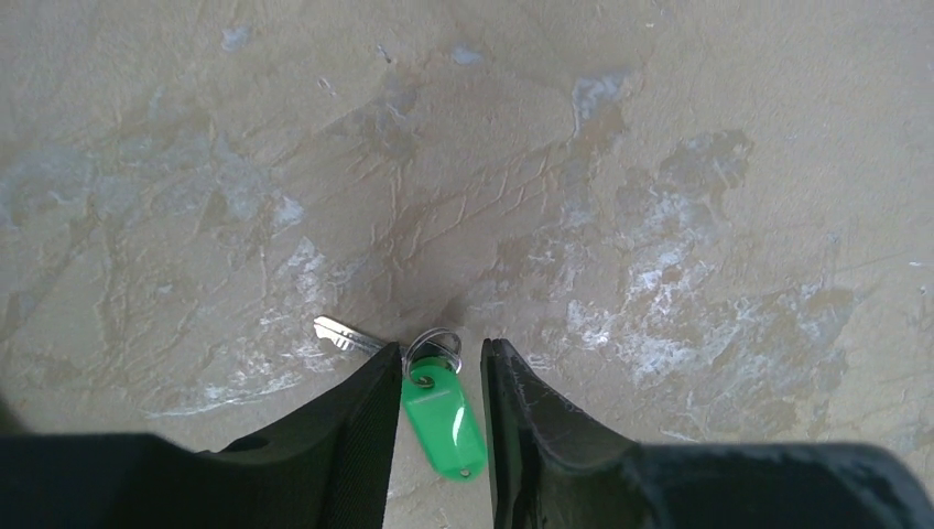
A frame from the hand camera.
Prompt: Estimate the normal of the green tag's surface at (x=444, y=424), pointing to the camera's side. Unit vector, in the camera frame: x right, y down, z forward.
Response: x=0.11, y=0.20, z=-0.97

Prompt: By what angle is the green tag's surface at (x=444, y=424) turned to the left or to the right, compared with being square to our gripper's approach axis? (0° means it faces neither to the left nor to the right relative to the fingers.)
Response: to the right by 8 degrees

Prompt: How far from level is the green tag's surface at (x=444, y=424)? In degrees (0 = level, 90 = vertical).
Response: 3 degrees

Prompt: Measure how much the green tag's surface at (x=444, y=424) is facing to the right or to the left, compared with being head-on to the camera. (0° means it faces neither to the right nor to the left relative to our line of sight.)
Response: to the right by 4 degrees

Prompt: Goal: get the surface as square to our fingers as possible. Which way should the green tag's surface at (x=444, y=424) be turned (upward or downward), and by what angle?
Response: turn it downward by 36 degrees

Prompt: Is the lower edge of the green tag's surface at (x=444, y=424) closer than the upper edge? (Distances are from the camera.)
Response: no

